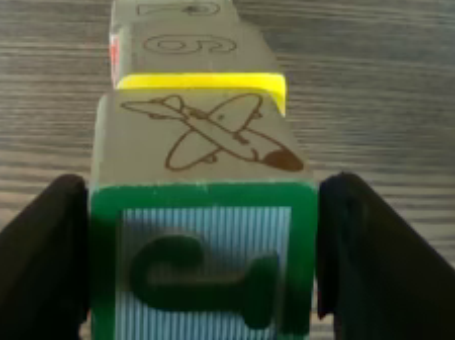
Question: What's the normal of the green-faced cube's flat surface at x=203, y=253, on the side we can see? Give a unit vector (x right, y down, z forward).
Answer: (0.08, 0.42, -0.90)

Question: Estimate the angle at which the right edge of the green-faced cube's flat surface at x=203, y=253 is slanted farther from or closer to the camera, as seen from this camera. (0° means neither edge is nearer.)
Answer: Farther from the camera by 3°.

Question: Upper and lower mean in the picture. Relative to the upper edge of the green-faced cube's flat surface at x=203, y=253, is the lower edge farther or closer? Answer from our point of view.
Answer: Farther.

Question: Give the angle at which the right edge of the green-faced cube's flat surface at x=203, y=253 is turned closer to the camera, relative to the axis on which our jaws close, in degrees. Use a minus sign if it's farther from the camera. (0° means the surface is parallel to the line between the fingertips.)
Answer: -3

